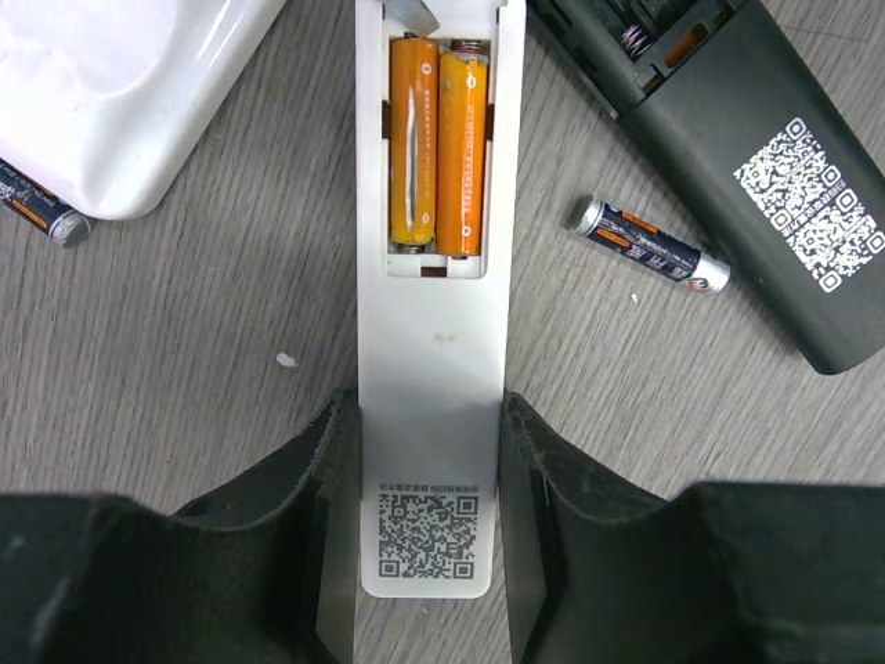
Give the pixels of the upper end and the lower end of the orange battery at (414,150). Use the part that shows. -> (415,36) and (414,252)
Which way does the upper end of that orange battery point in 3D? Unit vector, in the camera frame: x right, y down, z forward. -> [0.01, -0.97, -0.23]
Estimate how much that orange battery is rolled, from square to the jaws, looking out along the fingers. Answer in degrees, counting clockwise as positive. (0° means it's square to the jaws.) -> 1
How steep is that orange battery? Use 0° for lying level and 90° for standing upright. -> 1 degree
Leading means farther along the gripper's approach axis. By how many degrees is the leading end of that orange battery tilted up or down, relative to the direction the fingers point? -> 53 degrees up
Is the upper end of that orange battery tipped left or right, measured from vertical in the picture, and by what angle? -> 0 degrees
